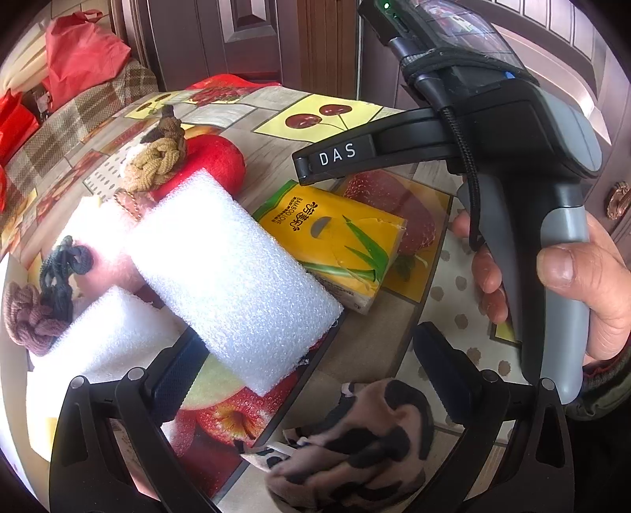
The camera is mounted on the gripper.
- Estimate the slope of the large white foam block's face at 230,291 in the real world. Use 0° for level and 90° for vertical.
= 29 degrees
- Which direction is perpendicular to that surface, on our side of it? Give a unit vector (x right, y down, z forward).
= (0.16, -0.11, -0.98)
